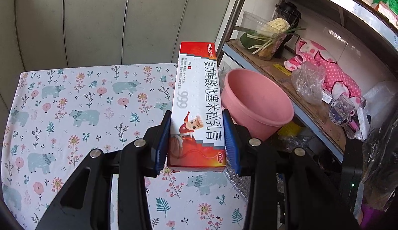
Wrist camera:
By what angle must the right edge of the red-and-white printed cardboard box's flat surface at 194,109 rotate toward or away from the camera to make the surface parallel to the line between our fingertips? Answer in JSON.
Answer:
{"turn": "none", "degrees": 0}
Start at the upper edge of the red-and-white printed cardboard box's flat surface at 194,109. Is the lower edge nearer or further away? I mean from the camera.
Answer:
nearer
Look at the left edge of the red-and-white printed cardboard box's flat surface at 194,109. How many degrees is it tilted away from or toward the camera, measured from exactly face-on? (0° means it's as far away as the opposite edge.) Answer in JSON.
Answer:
{"direction": "none", "degrees": 0}
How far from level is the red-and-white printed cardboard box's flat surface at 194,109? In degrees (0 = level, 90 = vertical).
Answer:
20 deg
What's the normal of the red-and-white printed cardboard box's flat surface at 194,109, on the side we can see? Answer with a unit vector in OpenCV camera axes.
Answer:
x=0.02, y=-0.47, z=-0.88
